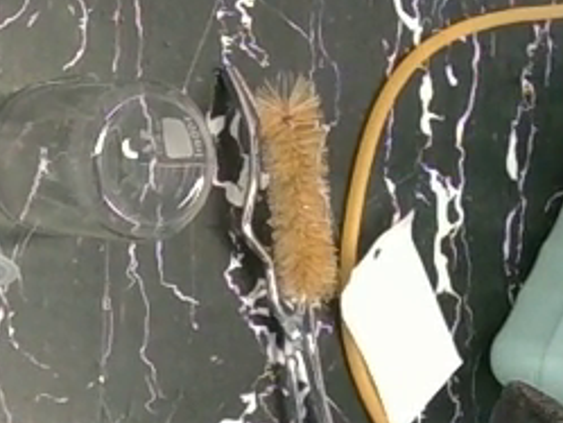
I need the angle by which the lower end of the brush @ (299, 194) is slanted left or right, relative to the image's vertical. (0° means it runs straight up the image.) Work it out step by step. Ends: lower (309, 308); upper (289, 78)
Result: right by 5°
